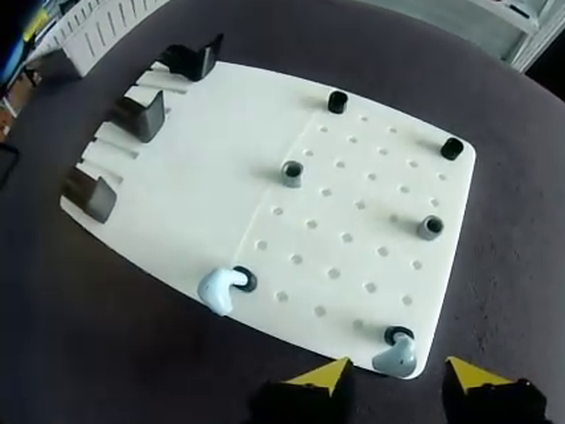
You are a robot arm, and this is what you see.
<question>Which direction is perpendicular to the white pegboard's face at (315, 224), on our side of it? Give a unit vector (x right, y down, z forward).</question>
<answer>[-0.11, -0.39, -0.91]</answer>
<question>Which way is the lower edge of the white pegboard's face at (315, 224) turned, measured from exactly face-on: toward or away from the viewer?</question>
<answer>Toward the viewer.</answer>
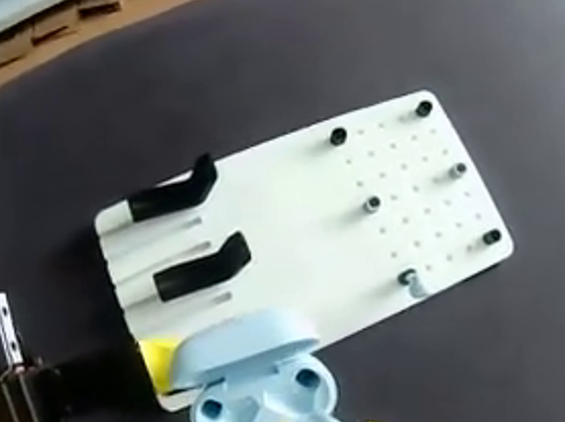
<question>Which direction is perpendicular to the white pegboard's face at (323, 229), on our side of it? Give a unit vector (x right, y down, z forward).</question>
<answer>[0.02, -0.31, -0.95]</answer>
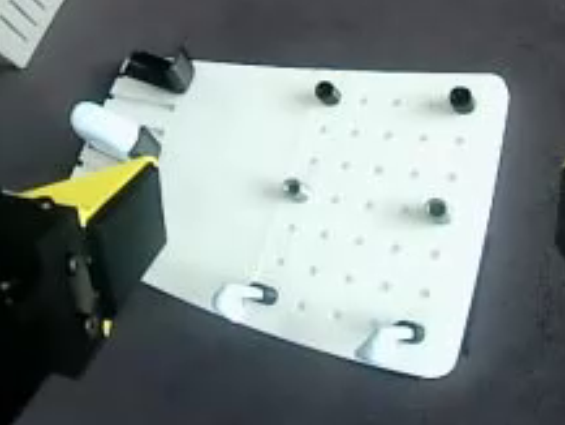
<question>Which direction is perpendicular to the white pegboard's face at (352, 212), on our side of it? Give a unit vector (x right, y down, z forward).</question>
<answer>[-0.49, -0.30, -0.82]</answer>
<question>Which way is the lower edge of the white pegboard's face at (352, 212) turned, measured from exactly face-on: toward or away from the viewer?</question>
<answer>Toward the viewer.</answer>
